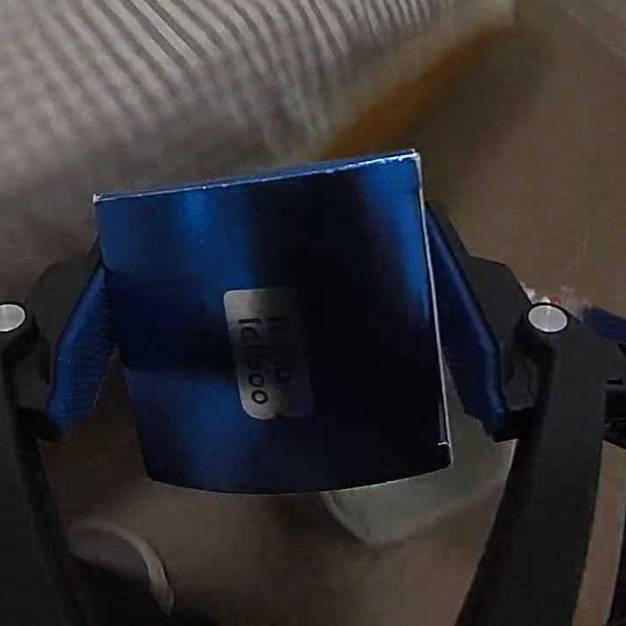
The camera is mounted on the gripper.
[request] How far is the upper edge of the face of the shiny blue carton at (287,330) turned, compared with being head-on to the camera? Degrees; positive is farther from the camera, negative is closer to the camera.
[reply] -13
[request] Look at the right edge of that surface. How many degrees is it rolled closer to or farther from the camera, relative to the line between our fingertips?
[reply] 8 degrees closer
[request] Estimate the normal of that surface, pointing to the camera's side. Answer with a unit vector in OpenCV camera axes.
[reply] (-0.07, 0.20, -0.98)
